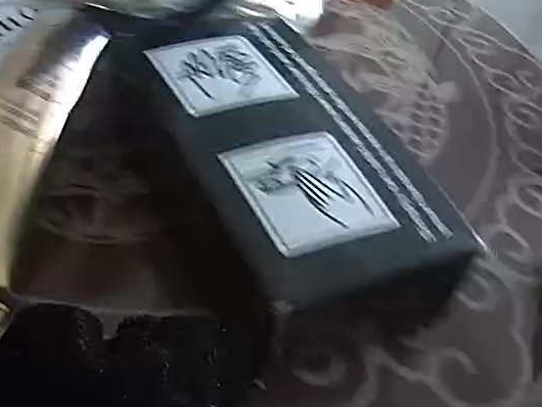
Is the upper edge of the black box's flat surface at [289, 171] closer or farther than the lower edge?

farther

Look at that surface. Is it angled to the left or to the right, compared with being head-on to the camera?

to the right

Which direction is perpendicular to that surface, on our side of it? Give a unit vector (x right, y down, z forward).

[0.17, -0.66, -0.73]

